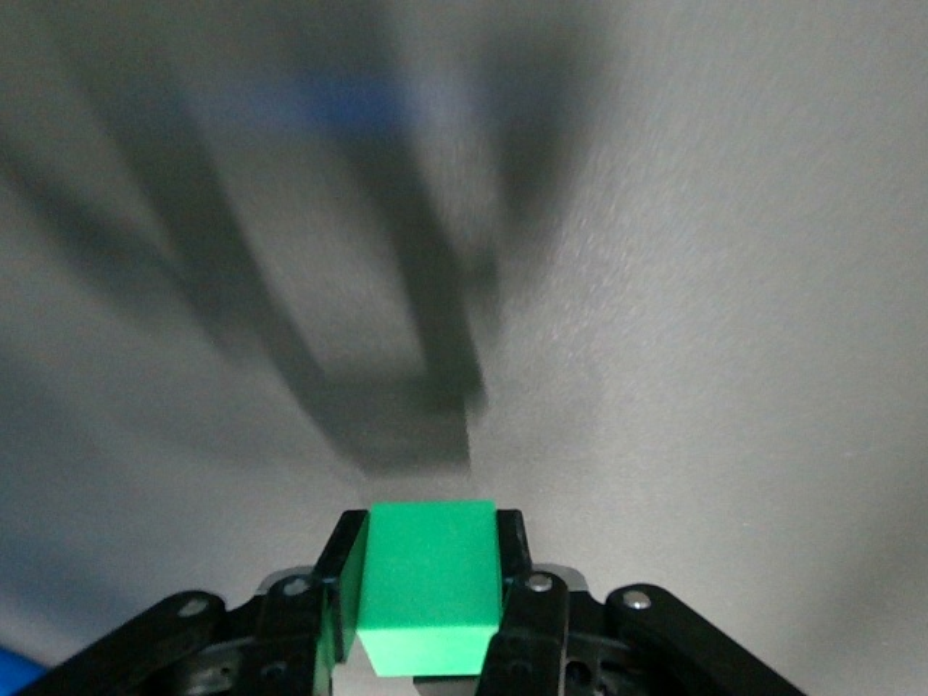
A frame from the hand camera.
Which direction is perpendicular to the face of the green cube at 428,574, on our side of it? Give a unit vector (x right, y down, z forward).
(-0.06, -0.74, -0.67)
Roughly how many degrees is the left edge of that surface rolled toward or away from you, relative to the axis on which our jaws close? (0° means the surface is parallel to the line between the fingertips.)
away from me by 2°
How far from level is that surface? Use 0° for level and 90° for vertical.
90°
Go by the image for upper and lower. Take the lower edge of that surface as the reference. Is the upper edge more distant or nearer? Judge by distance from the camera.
more distant
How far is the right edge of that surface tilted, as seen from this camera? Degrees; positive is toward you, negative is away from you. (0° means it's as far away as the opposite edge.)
7
